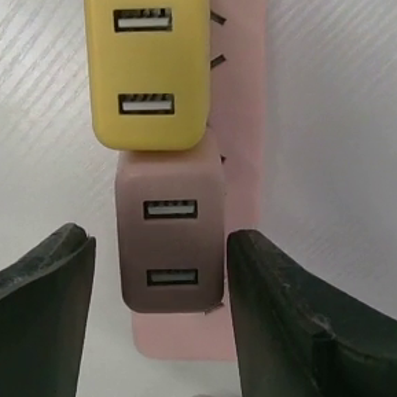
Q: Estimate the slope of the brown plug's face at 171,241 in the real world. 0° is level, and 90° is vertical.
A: 2 degrees.
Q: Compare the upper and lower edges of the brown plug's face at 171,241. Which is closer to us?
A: Upper.
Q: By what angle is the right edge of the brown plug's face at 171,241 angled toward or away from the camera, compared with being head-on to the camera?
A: Toward by 3 degrees.
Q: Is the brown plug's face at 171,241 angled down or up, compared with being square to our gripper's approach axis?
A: Up.
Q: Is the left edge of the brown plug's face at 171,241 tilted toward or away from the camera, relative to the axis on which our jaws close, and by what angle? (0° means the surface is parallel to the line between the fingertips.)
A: Away by 3 degrees.
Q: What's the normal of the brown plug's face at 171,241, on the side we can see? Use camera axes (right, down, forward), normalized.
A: x=0.00, y=0.38, z=-0.93
